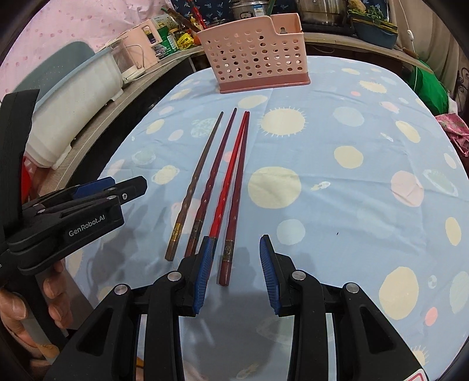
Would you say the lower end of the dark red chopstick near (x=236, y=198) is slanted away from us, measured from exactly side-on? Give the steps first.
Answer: Ends: lower (x=223, y=286); upper (x=248, y=111)
Axis, upper to lower (right, down, forward): [-0.13, 0.82, -0.56]
Result: no
